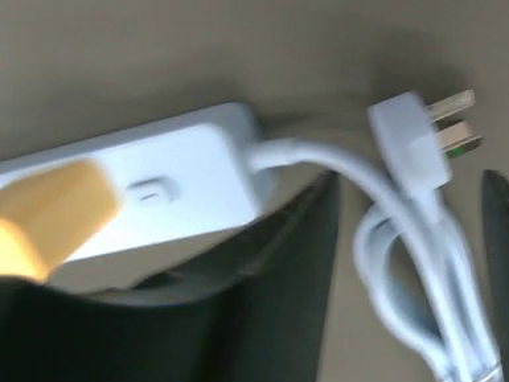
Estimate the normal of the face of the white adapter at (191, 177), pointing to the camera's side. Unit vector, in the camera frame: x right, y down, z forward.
[-0.35, 0.51, -0.78]
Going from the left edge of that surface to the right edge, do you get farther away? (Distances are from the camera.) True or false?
False
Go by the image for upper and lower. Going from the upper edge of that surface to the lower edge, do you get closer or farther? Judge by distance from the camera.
Farther
